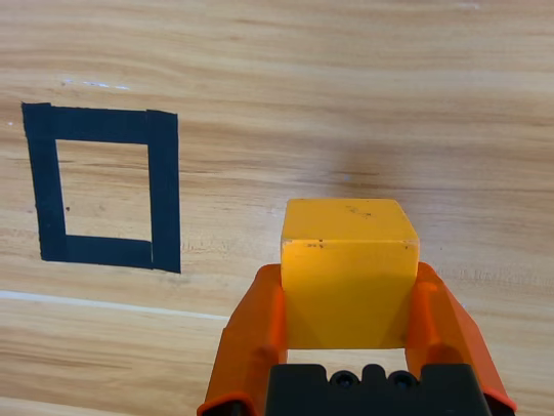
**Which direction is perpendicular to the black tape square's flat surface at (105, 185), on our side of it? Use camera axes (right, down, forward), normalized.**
(-0.22, 0.16, -0.96)

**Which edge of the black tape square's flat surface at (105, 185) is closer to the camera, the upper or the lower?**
the upper edge

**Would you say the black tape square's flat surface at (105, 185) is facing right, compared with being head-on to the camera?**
nope

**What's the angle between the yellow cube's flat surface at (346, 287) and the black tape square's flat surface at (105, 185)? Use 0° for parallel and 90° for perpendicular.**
10°

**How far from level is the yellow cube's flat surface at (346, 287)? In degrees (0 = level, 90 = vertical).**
10°

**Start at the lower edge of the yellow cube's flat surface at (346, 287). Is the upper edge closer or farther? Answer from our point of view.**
closer

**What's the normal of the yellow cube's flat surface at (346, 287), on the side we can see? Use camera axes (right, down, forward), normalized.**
(-0.10, 0.29, -0.95)

